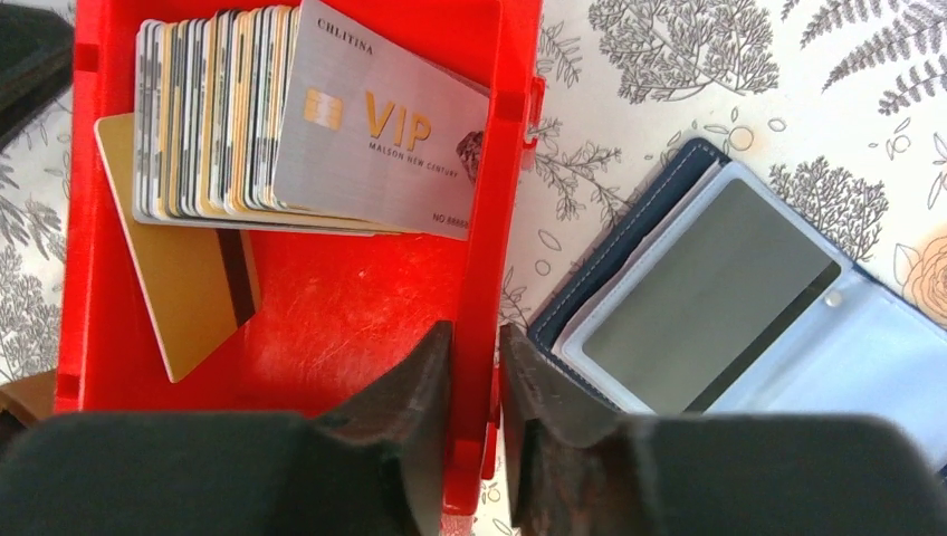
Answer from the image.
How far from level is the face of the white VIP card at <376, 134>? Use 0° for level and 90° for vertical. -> 52 deg
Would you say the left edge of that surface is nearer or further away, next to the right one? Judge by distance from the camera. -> Nearer
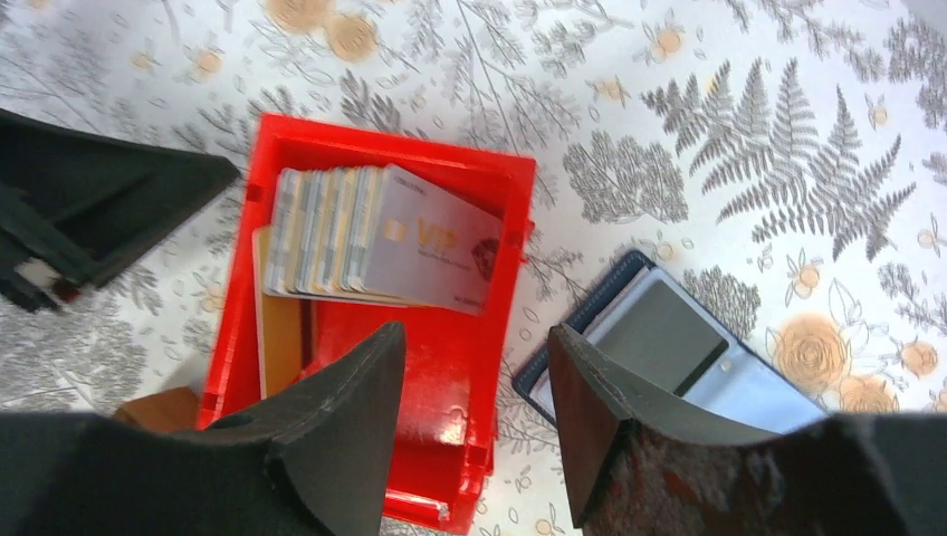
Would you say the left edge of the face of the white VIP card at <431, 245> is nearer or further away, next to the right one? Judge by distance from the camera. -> Nearer
